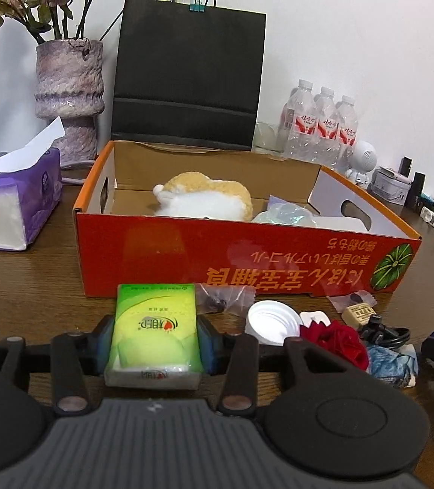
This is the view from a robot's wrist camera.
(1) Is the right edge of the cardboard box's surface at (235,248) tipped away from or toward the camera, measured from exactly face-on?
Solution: Away.
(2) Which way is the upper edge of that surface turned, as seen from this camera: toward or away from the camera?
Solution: Toward.
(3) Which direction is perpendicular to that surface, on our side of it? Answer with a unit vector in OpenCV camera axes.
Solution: x=0.22, y=0.57, z=-0.79
